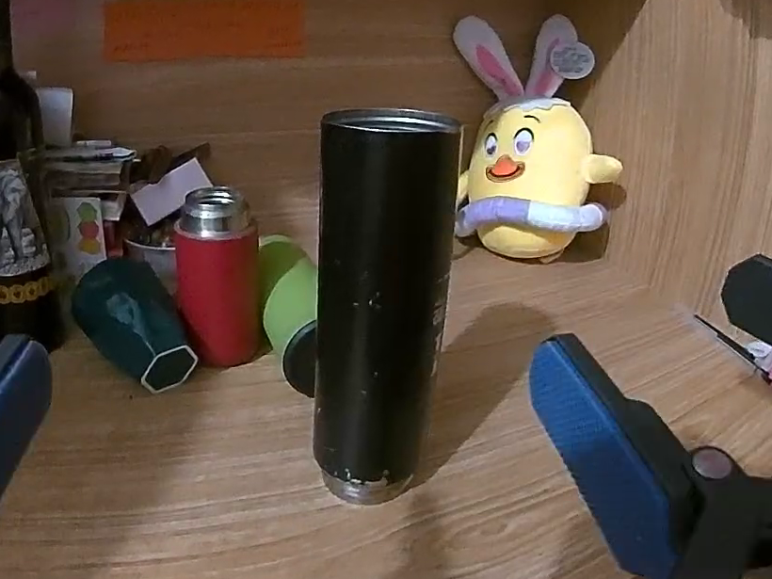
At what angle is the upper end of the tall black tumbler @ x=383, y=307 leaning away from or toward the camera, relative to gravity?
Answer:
1 deg away from the camera.
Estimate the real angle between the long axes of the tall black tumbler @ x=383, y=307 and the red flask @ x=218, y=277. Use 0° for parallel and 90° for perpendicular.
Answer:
2 deg.
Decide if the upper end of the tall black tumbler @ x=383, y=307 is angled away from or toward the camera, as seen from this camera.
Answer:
Toward the camera.
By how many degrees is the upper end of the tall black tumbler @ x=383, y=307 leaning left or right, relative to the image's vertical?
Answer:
4 deg right.
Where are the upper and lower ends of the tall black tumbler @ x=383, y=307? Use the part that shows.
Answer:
x=394, y=109 and x=363, y=503
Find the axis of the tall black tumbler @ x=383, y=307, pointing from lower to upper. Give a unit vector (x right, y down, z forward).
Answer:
[0.06, -0.90, -0.42]
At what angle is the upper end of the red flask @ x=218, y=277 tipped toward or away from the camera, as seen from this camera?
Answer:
23 deg toward the camera.
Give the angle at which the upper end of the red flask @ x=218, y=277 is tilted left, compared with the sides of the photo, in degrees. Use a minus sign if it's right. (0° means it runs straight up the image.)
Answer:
3
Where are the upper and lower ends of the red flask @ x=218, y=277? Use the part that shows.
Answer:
x=214, y=188 and x=224, y=365
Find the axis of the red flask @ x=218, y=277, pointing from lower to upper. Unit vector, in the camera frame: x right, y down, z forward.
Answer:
[0.04, -0.91, -0.40]
